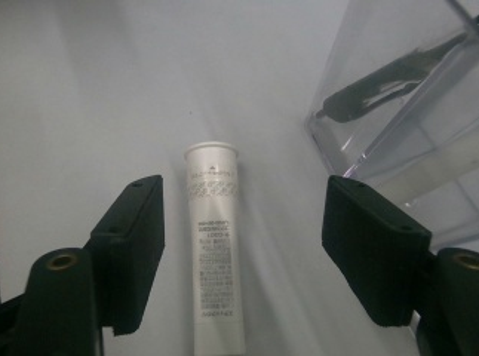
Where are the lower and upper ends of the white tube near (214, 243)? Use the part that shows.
(221, 355) and (208, 142)

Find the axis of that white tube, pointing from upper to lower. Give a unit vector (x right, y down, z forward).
(0.08, 0.95, -0.31)

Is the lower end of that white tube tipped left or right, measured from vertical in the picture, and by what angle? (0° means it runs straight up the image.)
Right by 3°

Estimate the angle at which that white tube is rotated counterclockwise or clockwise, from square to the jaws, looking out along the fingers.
Counterclockwise by 4°

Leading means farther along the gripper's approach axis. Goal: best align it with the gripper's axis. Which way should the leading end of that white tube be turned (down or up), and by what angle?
Turn it down by 54°

